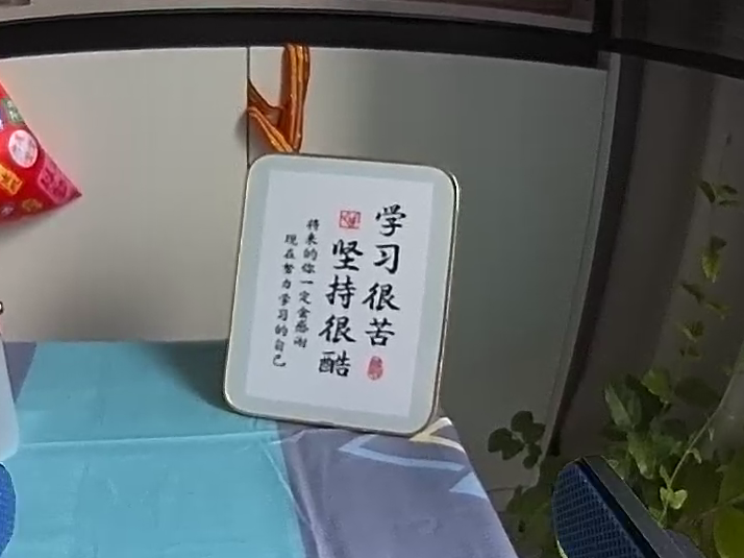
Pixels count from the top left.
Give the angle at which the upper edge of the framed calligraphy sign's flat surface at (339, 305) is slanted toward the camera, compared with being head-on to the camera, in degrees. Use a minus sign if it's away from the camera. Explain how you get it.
Normal (right, down, forward): [-0.06, -0.05, -1.00]
Result: 0

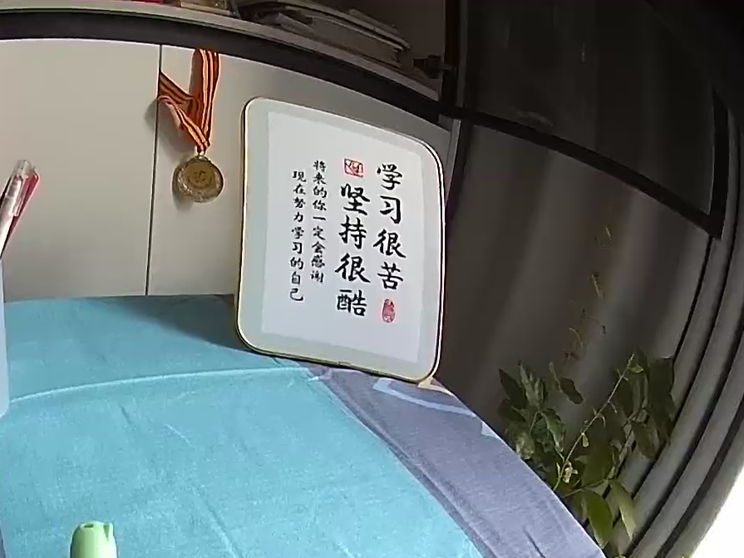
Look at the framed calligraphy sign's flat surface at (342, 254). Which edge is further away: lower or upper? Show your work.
Normal (right, down, forward): [0.44, -0.14, -0.89]
Result: the upper edge

